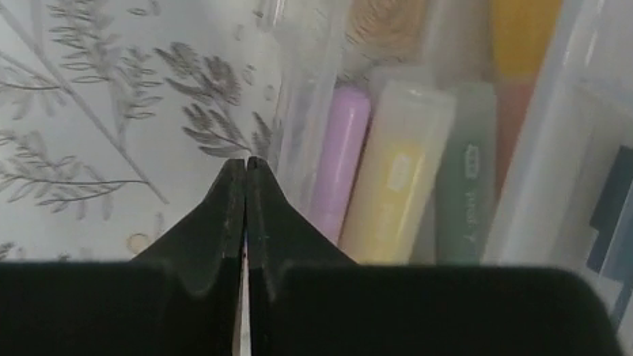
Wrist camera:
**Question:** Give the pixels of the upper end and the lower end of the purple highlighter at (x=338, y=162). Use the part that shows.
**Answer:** (x=355, y=87) and (x=320, y=239)

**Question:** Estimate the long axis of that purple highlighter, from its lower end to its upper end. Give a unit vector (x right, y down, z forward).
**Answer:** [0.22, -0.96, -0.19]

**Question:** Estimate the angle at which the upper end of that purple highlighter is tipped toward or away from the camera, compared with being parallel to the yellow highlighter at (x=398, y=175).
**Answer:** 5 degrees away

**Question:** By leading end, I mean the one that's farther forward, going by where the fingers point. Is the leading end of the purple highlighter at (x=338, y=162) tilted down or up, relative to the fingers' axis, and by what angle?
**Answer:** 45 degrees up

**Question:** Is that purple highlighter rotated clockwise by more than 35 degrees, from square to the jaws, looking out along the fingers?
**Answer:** no

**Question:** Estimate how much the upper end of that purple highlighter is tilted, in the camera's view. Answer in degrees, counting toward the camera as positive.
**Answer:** 9

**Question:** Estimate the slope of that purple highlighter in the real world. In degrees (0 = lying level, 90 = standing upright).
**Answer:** 6 degrees

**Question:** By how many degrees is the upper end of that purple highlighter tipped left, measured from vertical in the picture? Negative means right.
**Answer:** -13

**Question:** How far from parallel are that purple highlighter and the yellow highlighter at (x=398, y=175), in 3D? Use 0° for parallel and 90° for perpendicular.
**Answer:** 5 degrees

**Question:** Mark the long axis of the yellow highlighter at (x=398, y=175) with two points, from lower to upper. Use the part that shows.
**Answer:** (x=373, y=266) and (x=422, y=85)

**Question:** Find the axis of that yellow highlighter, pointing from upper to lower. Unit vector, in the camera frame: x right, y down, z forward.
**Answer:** [-0.24, 0.93, 0.27]

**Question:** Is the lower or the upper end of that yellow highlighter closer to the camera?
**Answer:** upper

